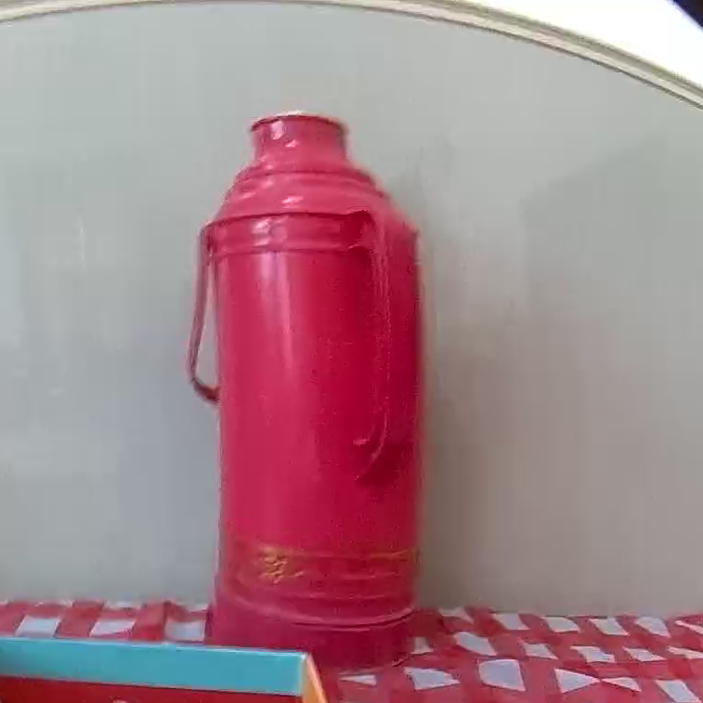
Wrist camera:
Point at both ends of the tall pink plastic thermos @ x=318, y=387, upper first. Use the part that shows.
x=287, y=114 and x=311, y=665
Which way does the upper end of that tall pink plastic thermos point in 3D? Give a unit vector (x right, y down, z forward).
[-0.01, -1.00, 0.01]
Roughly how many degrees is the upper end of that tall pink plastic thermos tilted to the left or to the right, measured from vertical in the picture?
2 deg left.
